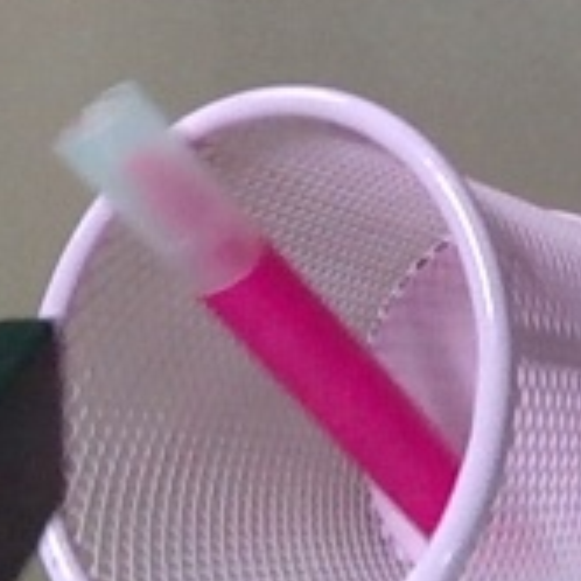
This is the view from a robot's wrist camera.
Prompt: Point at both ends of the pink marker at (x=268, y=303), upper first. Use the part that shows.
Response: (x=89, y=105) and (x=453, y=507)

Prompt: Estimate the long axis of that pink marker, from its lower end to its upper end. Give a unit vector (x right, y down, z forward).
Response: (-0.64, -0.70, -0.32)

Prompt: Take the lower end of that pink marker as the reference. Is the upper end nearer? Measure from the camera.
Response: yep

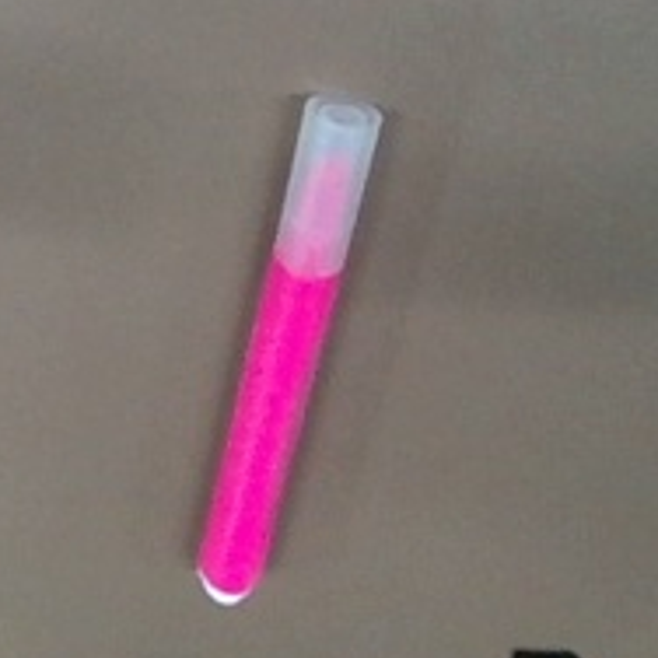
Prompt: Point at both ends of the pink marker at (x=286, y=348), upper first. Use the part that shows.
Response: (x=347, y=99) and (x=224, y=604)

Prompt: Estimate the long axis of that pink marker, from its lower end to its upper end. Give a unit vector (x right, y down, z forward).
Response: (0.21, -0.82, -0.53)

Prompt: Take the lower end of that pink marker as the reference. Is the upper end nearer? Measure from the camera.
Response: yep

